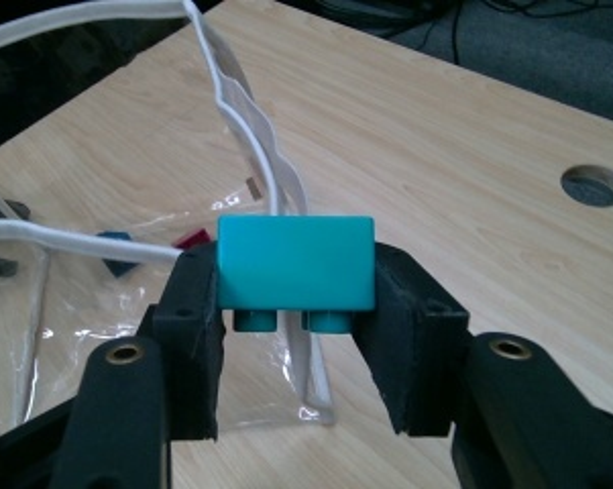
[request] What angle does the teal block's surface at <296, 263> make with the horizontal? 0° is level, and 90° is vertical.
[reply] 29 deg
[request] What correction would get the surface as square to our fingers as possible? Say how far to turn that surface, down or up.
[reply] turn it down by 24 deg
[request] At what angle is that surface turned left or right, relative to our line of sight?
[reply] right by 3 deg
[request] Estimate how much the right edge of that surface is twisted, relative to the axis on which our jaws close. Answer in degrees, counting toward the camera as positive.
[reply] 3
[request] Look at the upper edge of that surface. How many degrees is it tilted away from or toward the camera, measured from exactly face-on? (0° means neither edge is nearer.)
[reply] away by 4 deg
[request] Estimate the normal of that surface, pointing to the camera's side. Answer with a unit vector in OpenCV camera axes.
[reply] (0.07, -0.11, -0.99)
